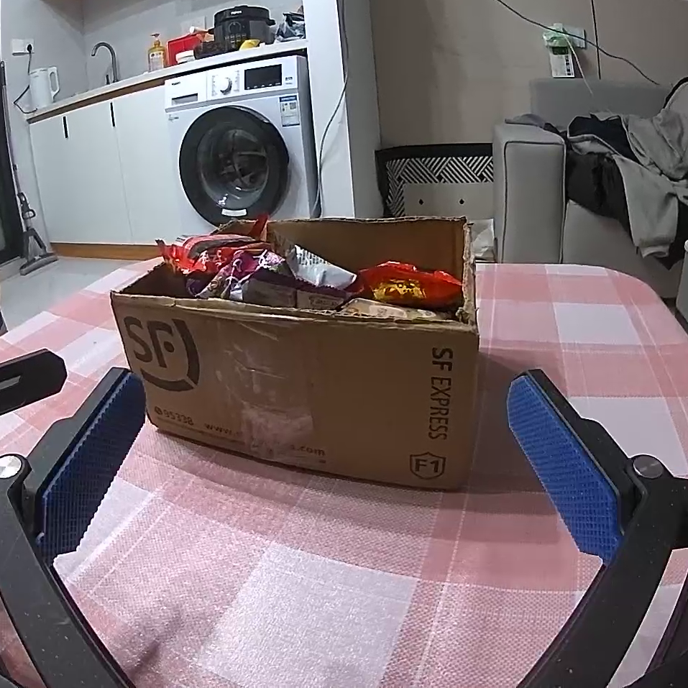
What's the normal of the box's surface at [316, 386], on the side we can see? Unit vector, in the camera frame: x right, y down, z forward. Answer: x=-0.29, y=0.54, z=-0.79
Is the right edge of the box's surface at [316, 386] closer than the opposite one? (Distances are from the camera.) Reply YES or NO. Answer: YES
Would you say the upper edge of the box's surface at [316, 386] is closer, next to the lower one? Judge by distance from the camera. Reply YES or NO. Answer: YES
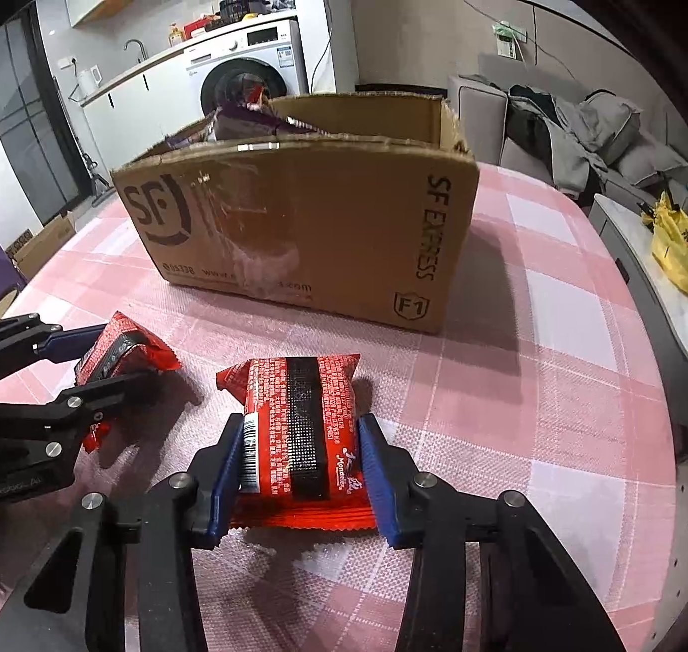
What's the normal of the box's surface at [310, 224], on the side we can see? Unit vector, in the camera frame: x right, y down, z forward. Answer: x=-0.29, y=0.76, z=-0.58
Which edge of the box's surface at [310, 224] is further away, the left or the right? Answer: Left
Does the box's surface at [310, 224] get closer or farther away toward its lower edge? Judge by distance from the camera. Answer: Farther away
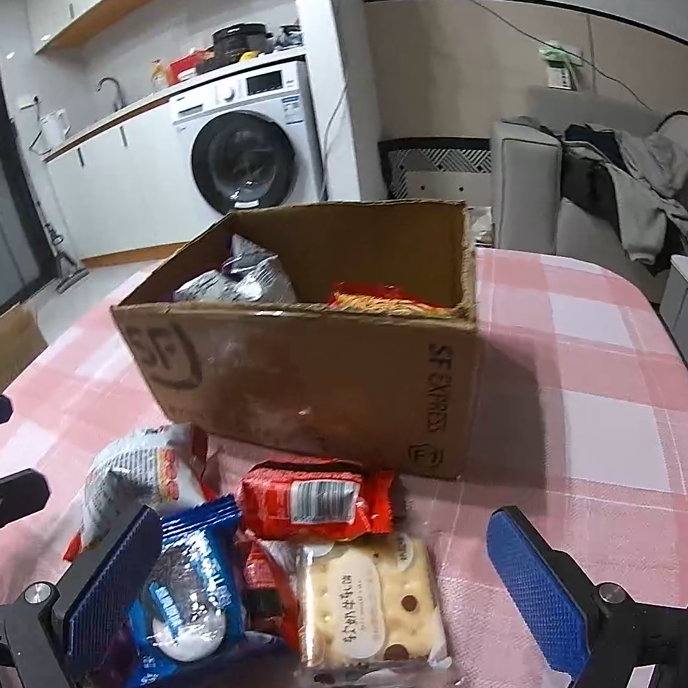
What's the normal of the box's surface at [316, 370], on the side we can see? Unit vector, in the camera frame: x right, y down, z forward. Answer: x=-0.31, y=0.60, z=-0.74
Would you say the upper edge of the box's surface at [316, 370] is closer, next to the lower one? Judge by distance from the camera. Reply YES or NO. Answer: YES
